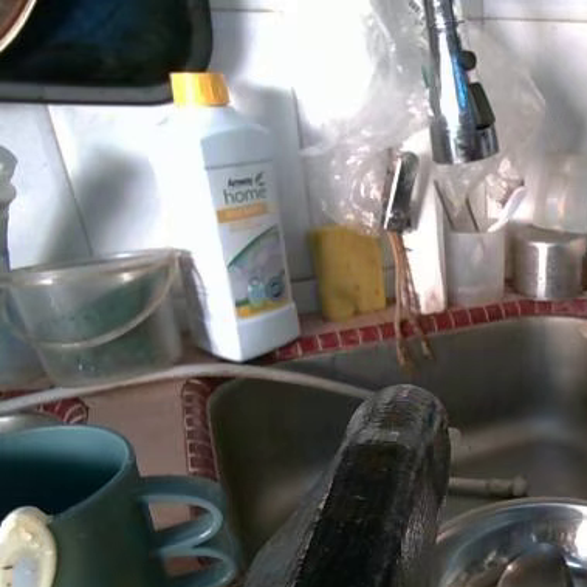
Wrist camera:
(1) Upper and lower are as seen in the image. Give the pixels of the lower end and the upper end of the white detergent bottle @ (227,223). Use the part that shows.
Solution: (251,358) and (200,73)
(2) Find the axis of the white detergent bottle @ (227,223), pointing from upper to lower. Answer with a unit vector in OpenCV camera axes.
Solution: (0.12, 0.96, 0.26)
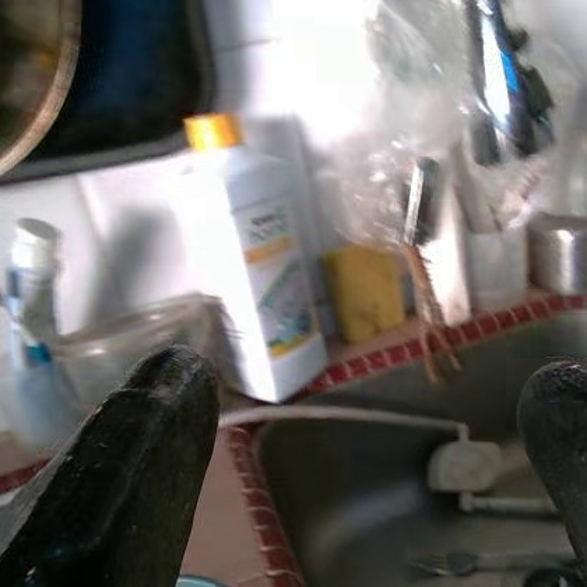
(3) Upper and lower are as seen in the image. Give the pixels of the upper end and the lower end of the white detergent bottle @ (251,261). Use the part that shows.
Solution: (209,113) and (291,397)
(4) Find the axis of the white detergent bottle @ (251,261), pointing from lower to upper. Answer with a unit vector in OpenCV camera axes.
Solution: (-0.25, -0.93, -0.26)
